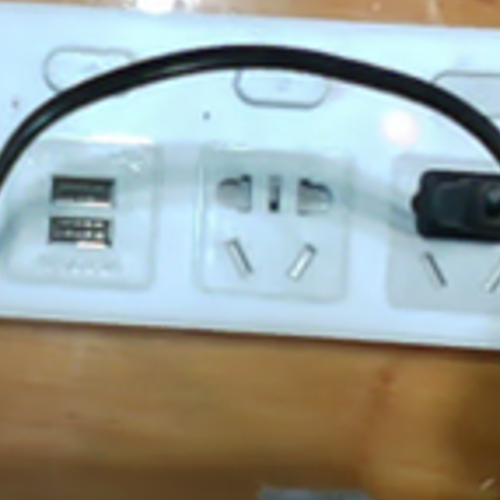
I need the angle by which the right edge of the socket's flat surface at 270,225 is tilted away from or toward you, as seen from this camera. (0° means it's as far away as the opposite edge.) away by 6°
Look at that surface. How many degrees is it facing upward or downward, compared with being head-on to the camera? down by 3°
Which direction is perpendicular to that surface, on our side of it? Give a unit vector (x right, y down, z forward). [0.09, 0.07, -0.99]
